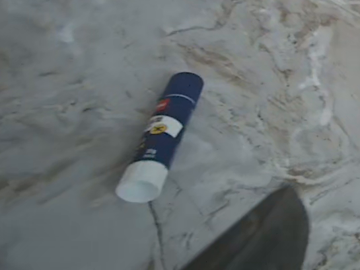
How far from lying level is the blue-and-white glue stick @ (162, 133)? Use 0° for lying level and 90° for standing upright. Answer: 1°
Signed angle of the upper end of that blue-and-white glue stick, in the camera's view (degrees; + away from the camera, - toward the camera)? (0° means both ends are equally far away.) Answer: 38
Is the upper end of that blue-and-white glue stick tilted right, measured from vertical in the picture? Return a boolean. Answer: true
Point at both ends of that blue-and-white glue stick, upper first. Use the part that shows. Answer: (188, 72) and (133, 202)
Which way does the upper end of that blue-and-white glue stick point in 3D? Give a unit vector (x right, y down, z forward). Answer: (0.21, -0.76, 0.61)
